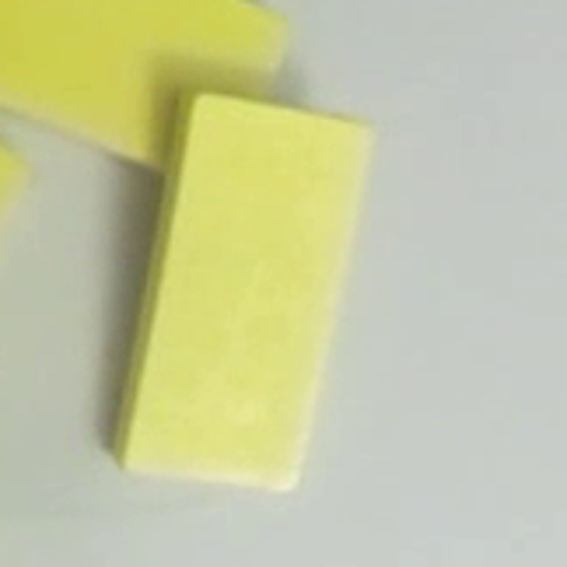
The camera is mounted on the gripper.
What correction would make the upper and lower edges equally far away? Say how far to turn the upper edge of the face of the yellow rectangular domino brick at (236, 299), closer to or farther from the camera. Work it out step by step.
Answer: Normal (right, down, forward): [0.34, 0.14, -0.93]
Result: Turn it 9° farther from the camera.
